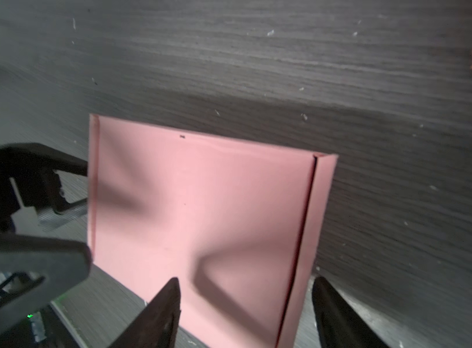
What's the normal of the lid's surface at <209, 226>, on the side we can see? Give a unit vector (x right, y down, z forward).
(-0.49, 0.06, -0.87)

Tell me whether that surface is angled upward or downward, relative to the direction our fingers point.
Up

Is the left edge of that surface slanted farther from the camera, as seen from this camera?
Yes

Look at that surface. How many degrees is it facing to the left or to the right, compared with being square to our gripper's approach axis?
Left by 28°

